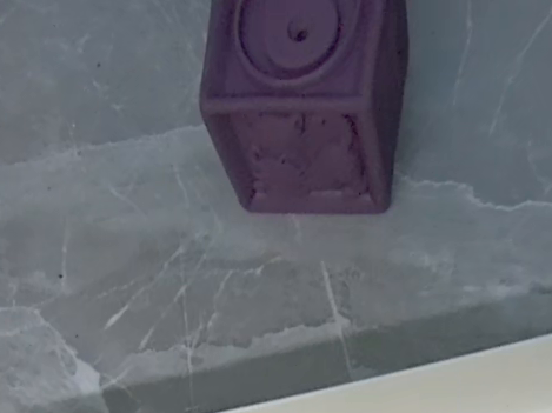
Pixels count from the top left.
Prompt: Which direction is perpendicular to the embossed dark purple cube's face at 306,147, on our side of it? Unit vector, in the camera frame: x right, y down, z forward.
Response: x=-0.15, y=0.86, z=-0.49

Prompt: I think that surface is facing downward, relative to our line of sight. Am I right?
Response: Yes.

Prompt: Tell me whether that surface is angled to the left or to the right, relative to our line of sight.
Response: Left.

